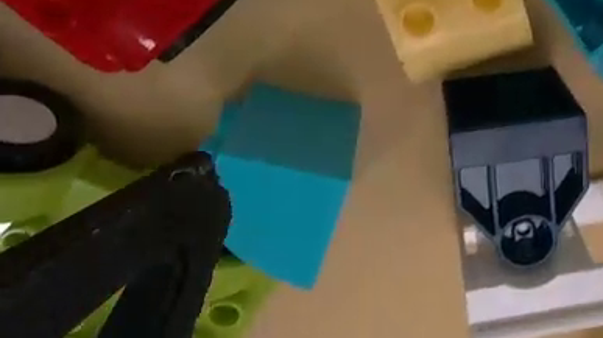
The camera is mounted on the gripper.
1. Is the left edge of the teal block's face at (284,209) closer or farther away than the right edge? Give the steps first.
Normal (right, down, forward): [-0.12, 0.55, -0.83]
Result: farther away
